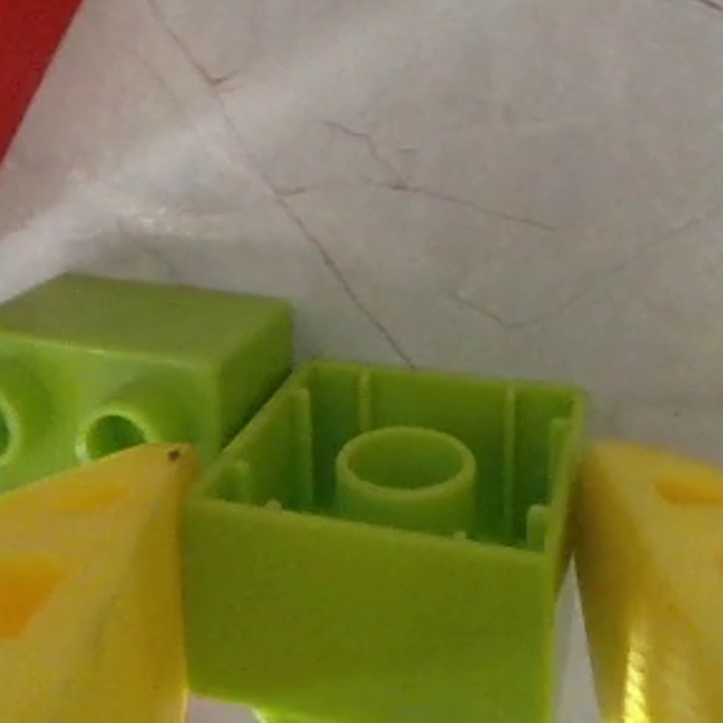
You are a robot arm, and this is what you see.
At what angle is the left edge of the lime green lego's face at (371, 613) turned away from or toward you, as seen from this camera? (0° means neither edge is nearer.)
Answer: 18° away.
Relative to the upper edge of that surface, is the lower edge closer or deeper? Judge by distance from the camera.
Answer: Deeper.
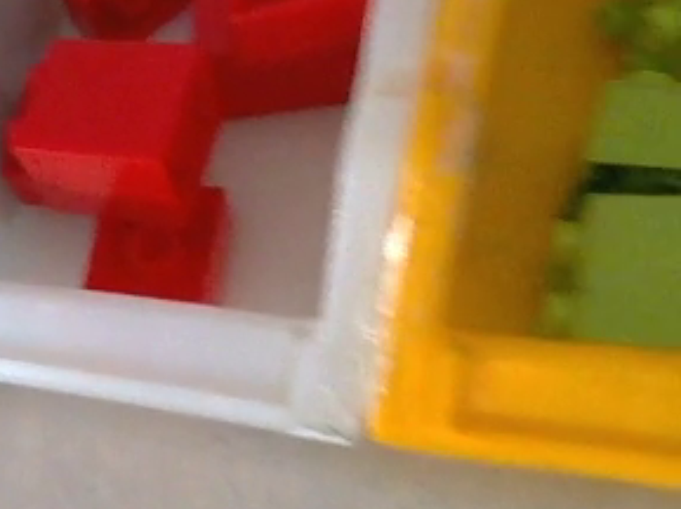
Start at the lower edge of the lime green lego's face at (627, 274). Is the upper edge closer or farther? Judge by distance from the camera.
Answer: Farther.
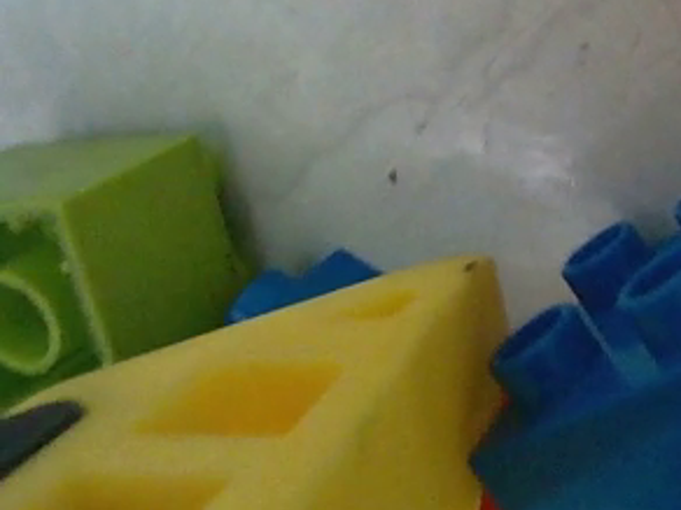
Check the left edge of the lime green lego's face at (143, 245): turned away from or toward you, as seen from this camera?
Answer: Toward.
